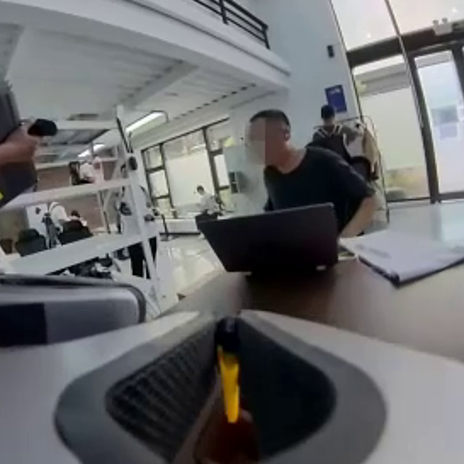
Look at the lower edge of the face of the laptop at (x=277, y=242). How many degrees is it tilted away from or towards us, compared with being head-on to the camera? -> Away by 52°
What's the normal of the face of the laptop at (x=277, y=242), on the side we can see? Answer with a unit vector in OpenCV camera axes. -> x=-0.13, y=0.76, z=-0.64
